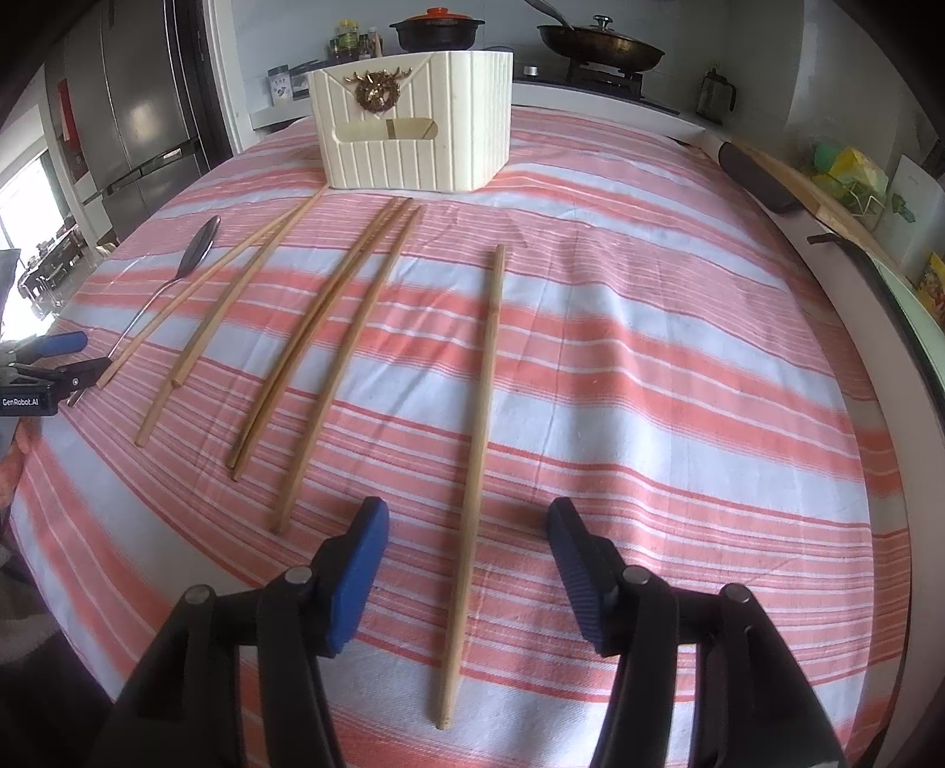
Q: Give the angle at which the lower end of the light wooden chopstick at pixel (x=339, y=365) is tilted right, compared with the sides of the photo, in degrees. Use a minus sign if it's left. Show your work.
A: Ends: lower (x=278, y=532); upper (x=421, y=205)
Result: -24
